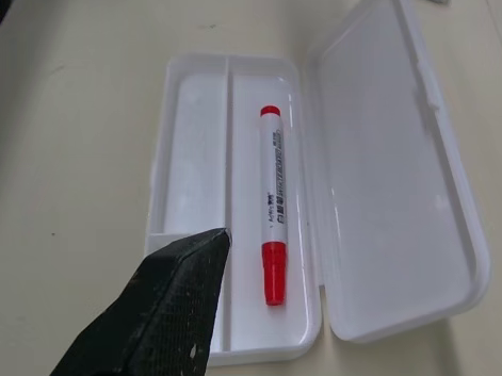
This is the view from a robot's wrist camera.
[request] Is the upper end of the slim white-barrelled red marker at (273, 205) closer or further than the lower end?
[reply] further
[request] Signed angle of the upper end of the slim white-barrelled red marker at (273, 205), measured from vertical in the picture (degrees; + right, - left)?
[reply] -1
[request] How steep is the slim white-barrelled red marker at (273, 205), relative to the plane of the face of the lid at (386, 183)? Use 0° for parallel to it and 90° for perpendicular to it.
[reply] 1°
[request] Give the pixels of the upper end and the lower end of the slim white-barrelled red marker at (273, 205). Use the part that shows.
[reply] (271, 105) and (276, 305)
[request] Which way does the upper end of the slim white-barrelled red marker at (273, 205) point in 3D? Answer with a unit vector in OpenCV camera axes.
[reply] [0.01, -0.83, 0.56]
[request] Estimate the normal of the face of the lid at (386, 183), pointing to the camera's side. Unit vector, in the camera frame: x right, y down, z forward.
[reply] [-0.88, -0.25, -0.40]
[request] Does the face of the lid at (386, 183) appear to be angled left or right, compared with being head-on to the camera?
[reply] left
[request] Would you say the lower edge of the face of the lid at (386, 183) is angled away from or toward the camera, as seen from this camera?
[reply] toward
